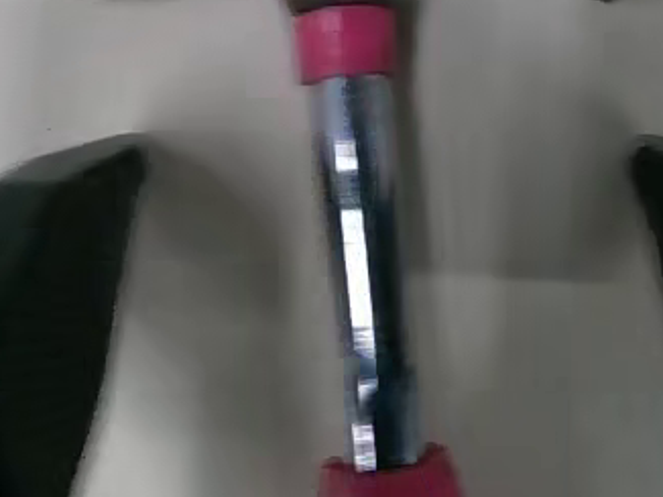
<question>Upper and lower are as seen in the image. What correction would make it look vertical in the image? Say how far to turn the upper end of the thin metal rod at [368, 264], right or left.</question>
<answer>Turn it right by 5°</answer>
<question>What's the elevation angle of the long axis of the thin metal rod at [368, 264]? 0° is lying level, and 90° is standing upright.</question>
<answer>0°</answer>
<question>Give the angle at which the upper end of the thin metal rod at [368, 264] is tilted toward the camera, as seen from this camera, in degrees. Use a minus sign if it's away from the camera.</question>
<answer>8</answer>
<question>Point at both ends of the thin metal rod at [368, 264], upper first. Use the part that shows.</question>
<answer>[351, 76] and [386, 469]</answer>
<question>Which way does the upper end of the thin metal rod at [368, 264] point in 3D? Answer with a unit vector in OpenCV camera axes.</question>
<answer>x=-0.09, y=-0.99, z=-0.10</answer>
